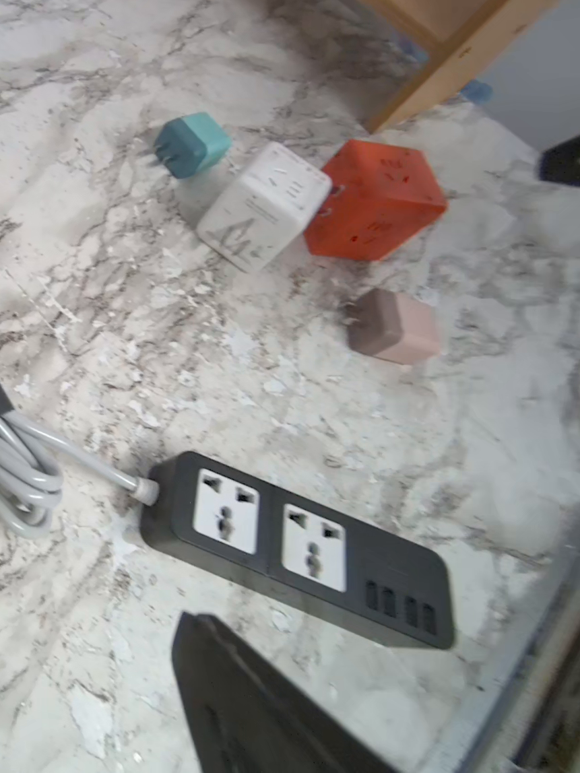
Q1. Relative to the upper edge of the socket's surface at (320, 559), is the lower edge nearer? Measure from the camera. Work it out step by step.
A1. Normal (right, down, forward): x=0.63, y=-0.39, z=-0.67
Result: yes

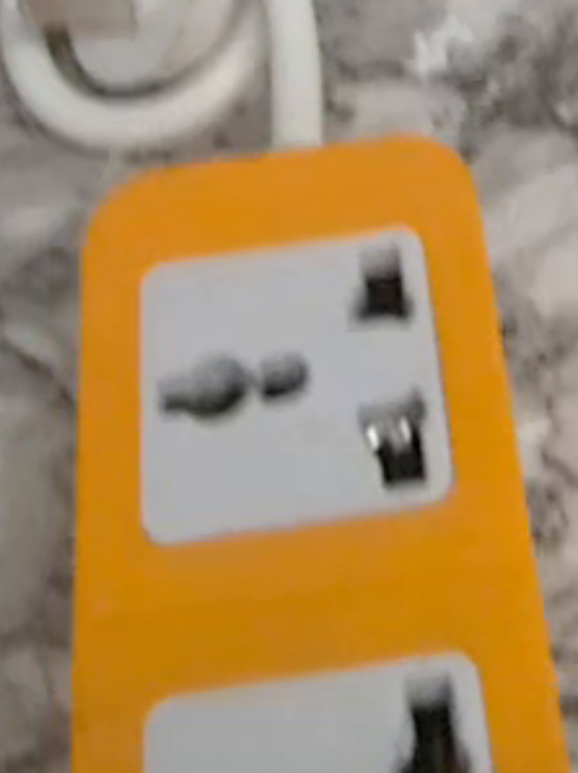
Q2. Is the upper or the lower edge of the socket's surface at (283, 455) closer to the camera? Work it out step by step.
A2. Normal (right, down, forward): x=-0.12, y=-0.51, z=-0.85
Result: lower

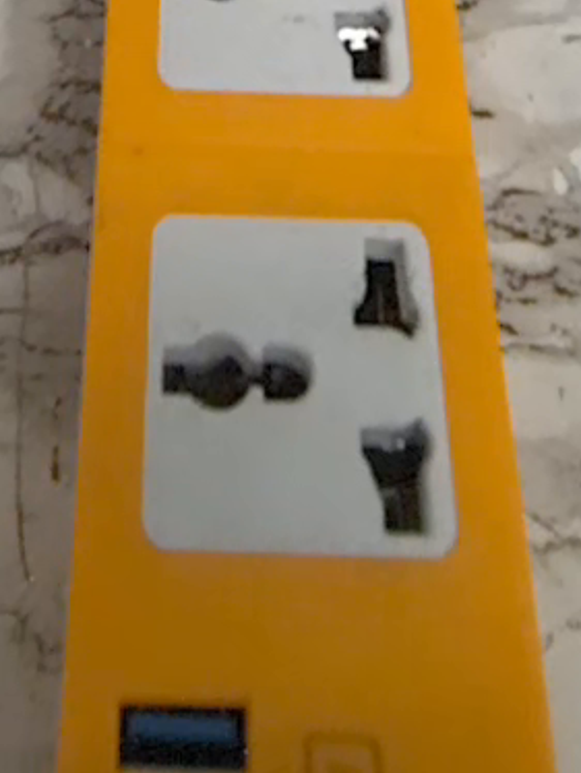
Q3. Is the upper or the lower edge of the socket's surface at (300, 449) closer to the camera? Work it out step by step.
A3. Normal (right, down, forward): x=0.10, y=-0.34, z=-0.94
Result: lower

